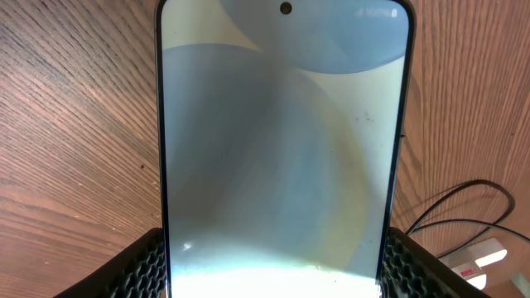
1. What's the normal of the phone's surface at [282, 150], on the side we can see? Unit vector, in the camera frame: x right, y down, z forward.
(-0.01, 0.26, -0.97)
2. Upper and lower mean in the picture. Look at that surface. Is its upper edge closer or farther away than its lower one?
Closer
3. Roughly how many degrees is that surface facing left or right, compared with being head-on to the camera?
Right by 3°
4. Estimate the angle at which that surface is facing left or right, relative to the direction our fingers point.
0°
